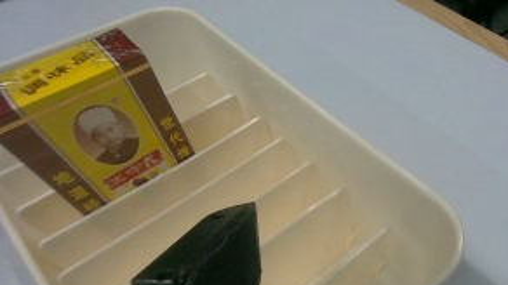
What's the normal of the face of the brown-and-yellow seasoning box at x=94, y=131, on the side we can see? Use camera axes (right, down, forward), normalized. x=0.56, y=0.63, z=-0.53
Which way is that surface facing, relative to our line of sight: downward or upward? Down.
